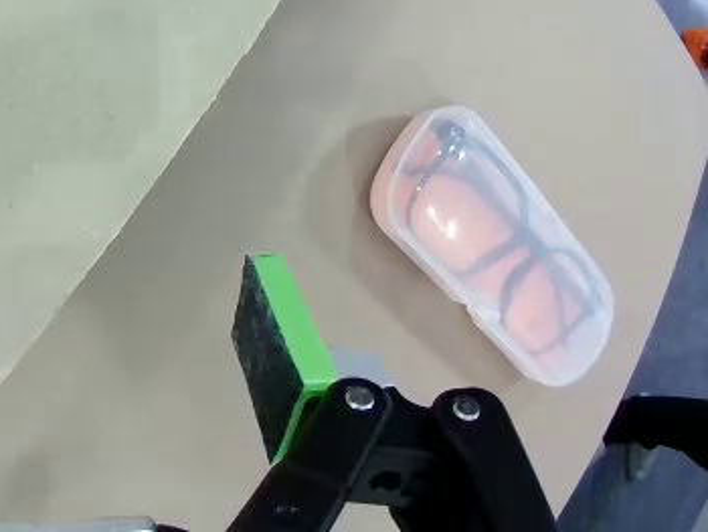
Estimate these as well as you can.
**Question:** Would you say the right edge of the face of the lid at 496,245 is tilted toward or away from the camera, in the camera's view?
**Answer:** Away.

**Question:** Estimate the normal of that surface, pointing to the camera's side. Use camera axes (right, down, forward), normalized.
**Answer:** (0.56, 0.18, -0.81)

